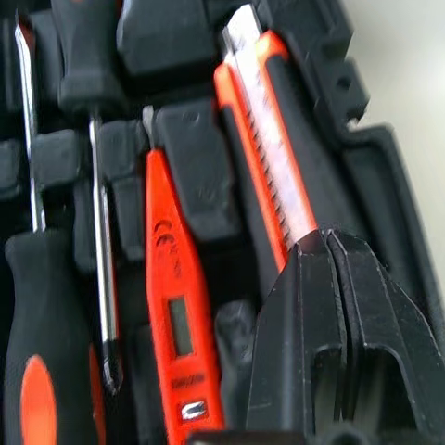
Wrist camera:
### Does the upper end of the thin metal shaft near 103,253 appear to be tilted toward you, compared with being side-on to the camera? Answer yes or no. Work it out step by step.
Ends: upper 93,116; lower 115,392
Axis, lower to upper (right, down, forward): [-0.15, -0.95, 0.28]
Result: No.

